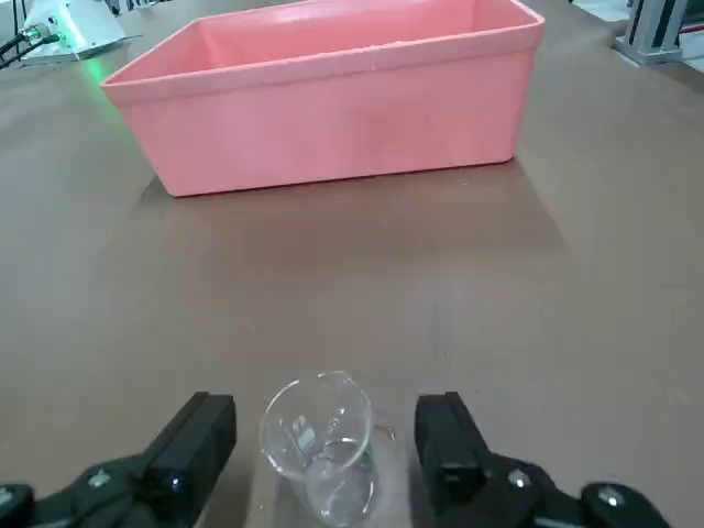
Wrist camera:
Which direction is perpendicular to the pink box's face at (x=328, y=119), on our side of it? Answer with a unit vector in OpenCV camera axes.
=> x=-0.02, y=0.72, z=-0.70
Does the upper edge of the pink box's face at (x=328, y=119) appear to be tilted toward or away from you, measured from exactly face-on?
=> Toward.
